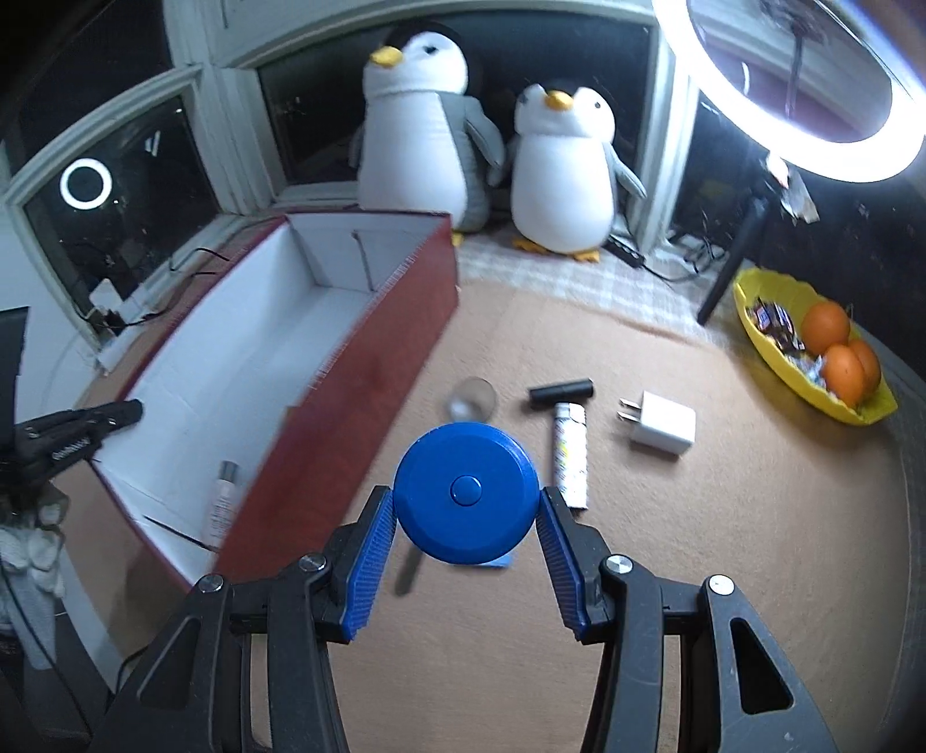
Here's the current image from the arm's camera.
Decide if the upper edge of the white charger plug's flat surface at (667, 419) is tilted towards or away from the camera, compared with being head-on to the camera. away from the camera
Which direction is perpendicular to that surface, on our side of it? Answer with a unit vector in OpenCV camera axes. x=-0.04, y=-0.61, z=-0.79
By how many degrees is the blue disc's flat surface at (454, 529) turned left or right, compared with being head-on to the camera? 6° left
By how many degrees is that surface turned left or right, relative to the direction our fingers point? 5° left
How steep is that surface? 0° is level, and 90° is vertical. 15°
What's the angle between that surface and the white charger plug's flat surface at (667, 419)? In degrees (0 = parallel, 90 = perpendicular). 14°
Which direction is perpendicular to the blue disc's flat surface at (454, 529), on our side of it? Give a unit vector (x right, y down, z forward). x=-0.07, y=-0.39, z=-0.92
